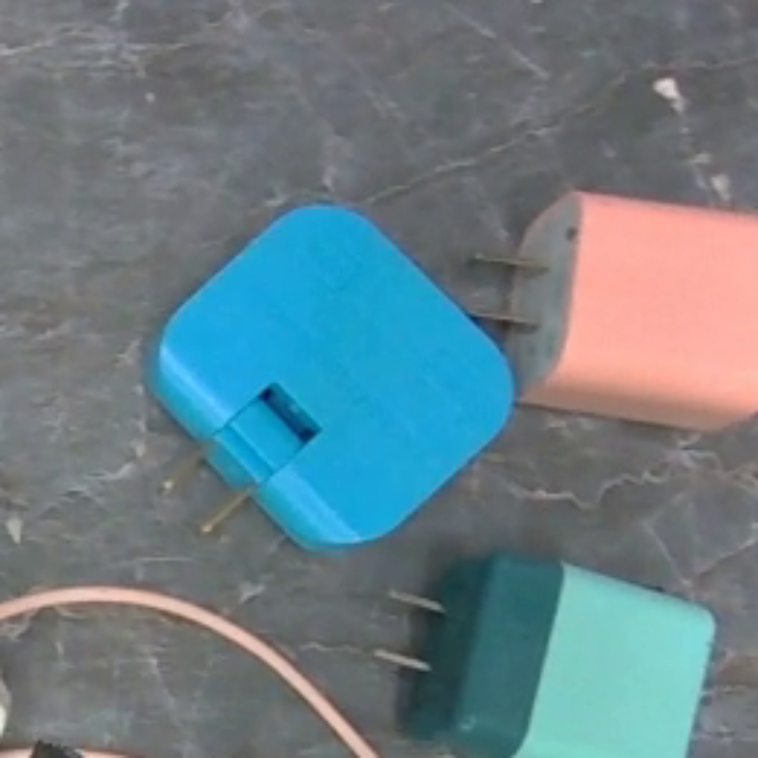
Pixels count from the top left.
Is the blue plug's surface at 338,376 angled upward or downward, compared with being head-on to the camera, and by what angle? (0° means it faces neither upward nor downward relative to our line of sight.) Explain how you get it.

Normal (right, down, forward): (0.34, -0.27, -0.90)
Result: upward by 17 deg

